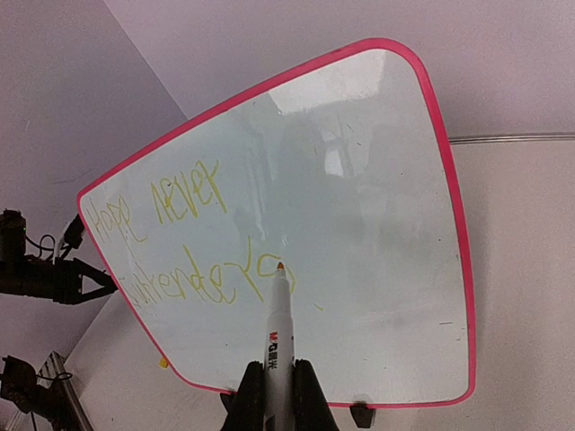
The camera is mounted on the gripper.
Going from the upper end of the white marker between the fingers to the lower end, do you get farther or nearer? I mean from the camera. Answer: nearer
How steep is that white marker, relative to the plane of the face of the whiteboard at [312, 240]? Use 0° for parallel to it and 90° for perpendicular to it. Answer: 69 degrees
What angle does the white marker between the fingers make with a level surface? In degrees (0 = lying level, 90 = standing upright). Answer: 12 degrees
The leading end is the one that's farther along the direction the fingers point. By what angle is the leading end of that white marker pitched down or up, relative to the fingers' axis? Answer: down by 1 degree
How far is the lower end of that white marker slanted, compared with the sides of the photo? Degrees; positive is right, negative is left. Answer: -2
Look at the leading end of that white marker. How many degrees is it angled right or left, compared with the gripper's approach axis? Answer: right by 1 degree
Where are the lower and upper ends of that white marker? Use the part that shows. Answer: [277, 430] and [282, 262]
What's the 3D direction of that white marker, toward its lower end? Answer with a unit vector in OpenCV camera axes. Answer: x=0.00, y=0.43, z=-0.90
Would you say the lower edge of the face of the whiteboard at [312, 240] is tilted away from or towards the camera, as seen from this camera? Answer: away from the camera
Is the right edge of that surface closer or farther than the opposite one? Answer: closer
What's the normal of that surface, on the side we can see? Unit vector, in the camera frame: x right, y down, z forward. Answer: x=-0.36, y=0.43, z=-0.83
